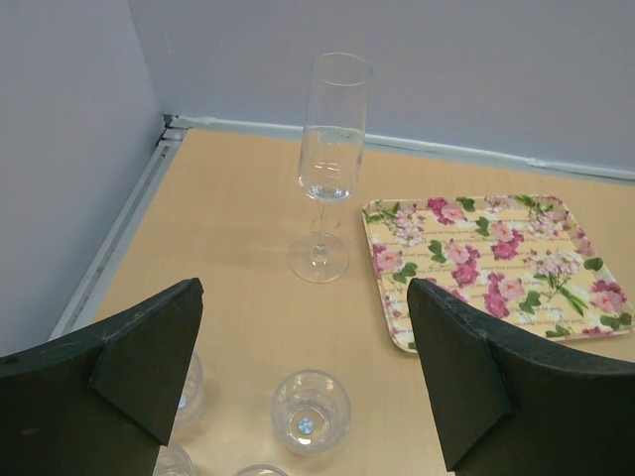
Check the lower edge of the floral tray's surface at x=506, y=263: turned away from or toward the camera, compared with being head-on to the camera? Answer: toward
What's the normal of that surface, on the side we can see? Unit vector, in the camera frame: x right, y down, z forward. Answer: x=0.07, y=-0.61, z=-0.79
